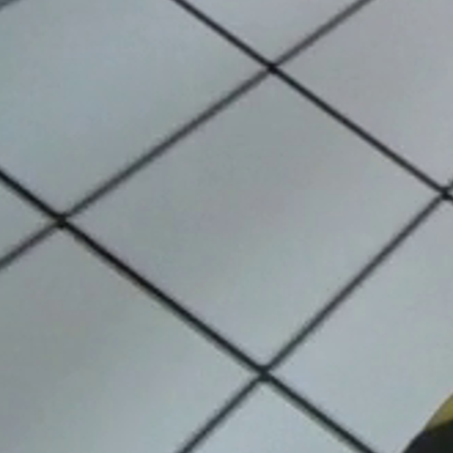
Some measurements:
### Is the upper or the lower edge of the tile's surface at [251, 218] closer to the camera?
Lower

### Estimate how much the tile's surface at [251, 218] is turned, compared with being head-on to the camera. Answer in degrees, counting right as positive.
1

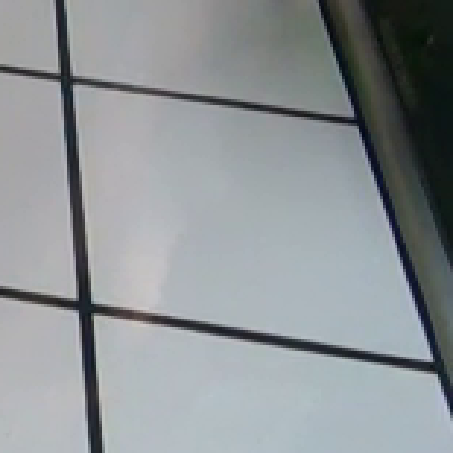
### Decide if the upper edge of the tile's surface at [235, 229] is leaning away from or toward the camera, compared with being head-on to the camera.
Away

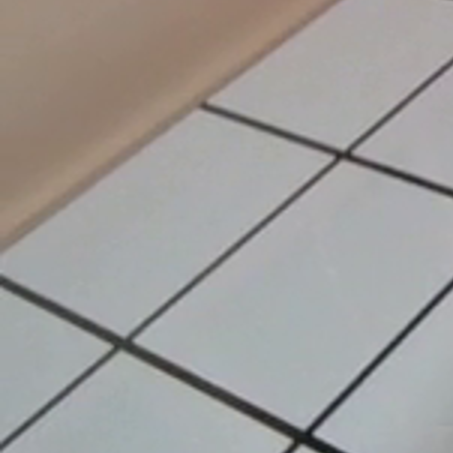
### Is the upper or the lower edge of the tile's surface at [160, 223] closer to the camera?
Lower

